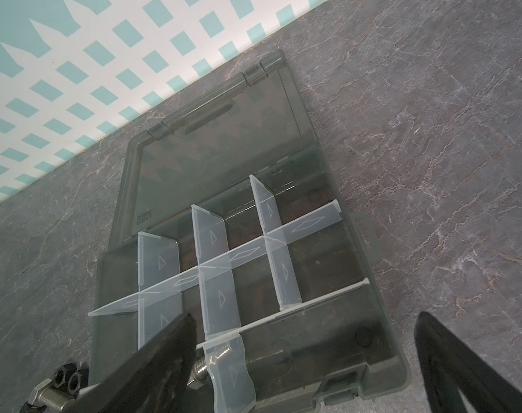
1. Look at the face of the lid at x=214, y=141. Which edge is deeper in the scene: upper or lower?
Upper
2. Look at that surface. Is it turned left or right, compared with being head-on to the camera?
Left
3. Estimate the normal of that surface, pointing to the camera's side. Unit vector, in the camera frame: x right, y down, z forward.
(-0.46, -0.29, -0.84)
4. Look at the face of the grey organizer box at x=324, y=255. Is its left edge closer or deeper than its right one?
Deeper
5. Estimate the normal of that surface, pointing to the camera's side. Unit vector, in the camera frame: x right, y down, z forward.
(-0.47, -0.31, -0.82)
